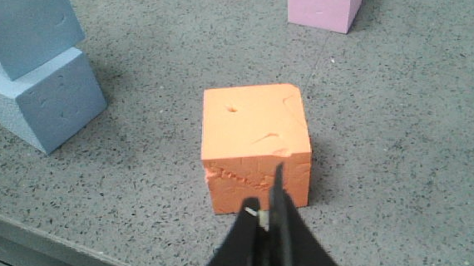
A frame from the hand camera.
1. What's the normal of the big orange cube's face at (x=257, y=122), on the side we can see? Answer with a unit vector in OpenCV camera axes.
[-0.06, -0.66, -0.75]
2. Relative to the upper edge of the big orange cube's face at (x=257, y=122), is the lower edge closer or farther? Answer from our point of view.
Closer
